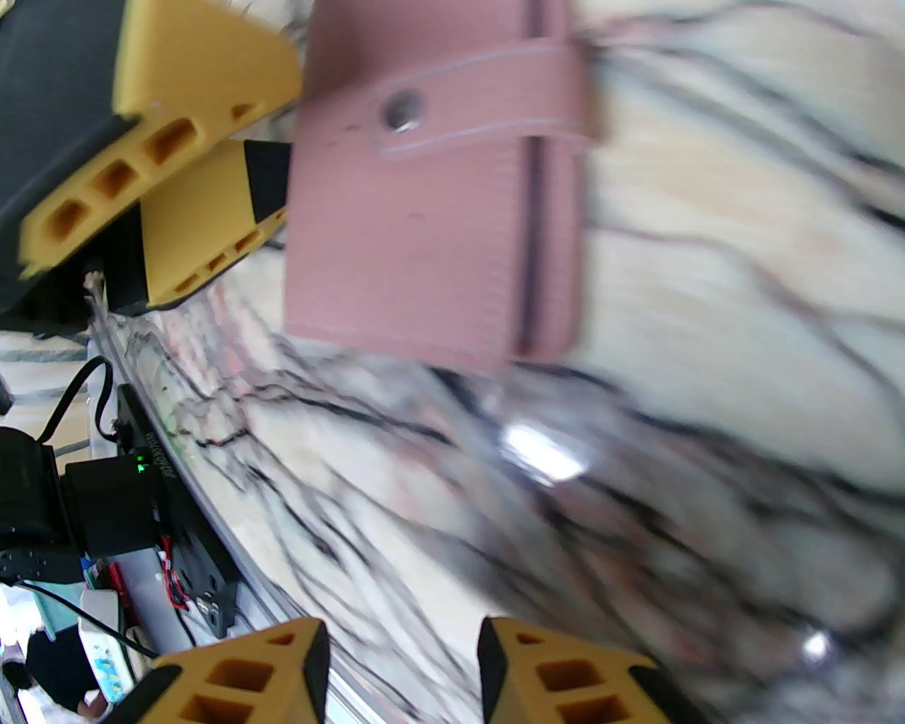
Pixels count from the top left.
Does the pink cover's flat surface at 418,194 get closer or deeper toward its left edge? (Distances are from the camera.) deeper
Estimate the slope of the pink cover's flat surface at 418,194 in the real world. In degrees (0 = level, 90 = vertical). 6 degrees
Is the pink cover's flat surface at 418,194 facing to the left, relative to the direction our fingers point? yes
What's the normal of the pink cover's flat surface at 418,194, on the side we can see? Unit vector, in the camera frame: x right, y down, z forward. x=-0.54, y=0.13, z=-0.83
